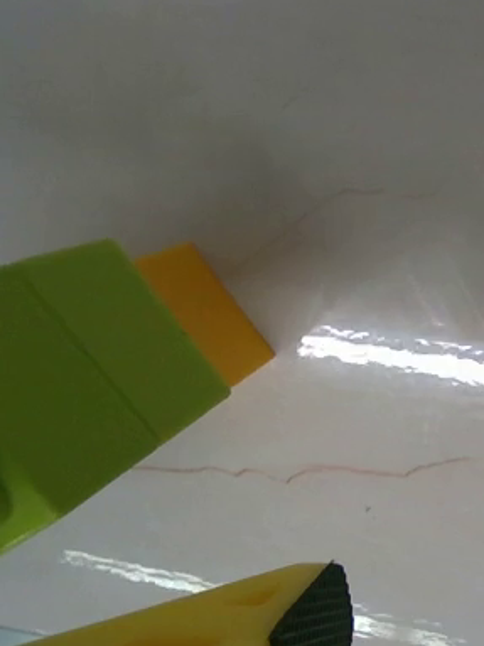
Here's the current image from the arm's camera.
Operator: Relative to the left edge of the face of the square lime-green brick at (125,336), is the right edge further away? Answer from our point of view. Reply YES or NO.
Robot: YES
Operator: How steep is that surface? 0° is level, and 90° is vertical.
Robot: 84 degrees
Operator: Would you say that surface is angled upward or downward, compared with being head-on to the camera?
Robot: up
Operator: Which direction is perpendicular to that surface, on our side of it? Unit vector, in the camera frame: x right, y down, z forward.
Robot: (0.63, -0.39, -0.67)
